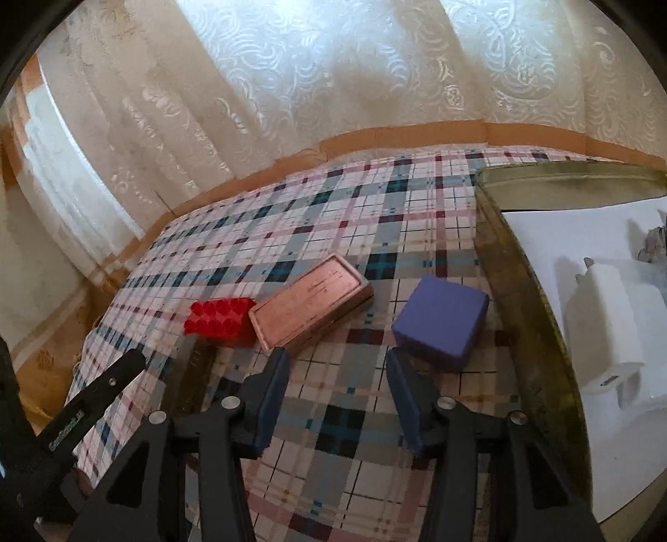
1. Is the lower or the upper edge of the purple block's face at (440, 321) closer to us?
the lower edge
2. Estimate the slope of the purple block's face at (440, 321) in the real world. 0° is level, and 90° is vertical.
1°
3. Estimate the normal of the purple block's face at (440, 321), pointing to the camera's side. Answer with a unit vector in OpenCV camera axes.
x=-0.36, y=-0.66, z=-0.66
